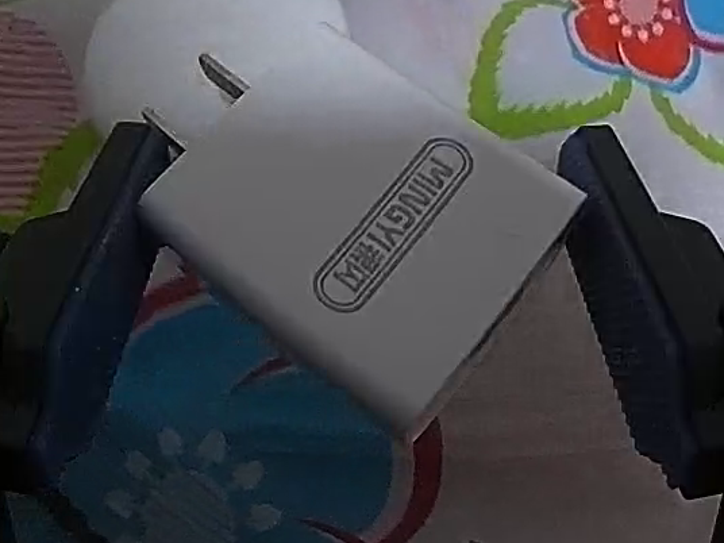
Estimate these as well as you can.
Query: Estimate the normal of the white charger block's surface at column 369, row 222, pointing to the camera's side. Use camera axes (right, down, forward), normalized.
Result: x=-0.08, y=-0.30, z=-0.95
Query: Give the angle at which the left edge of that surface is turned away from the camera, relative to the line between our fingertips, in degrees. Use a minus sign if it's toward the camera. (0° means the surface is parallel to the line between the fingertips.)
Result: 5
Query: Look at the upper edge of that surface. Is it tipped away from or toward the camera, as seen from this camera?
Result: away
